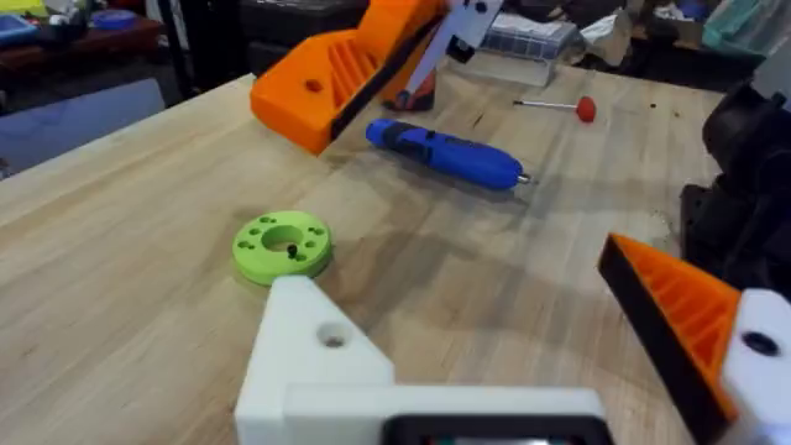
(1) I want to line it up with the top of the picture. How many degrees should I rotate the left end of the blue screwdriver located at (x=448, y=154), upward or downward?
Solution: Turn it 19 degrees down
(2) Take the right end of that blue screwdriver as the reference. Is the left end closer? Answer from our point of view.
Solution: No
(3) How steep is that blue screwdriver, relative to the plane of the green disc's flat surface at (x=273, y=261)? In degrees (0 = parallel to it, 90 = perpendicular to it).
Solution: 1 degree
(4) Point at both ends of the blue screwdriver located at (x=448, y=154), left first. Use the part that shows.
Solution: (x=367, y=126) and (x=531, y=182)
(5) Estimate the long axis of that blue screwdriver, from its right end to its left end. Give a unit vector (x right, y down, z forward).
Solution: [-0.81, -0.36, 0.45]
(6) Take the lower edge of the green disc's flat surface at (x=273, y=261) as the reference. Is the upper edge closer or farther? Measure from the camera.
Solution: Farther
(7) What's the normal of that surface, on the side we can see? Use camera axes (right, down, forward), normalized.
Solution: [0.03, -0.78, -0.63]
